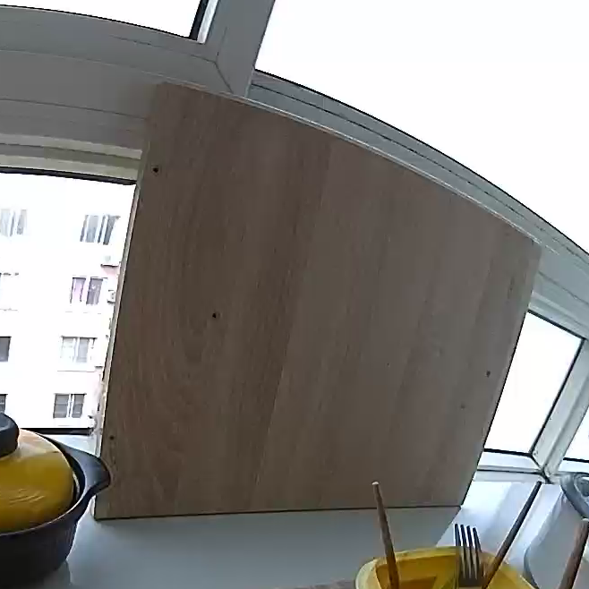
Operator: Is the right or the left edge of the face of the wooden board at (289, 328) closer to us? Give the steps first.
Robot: Normal (right, down, forward): [0.54, 0.15, -0.83]
Result: the left edge
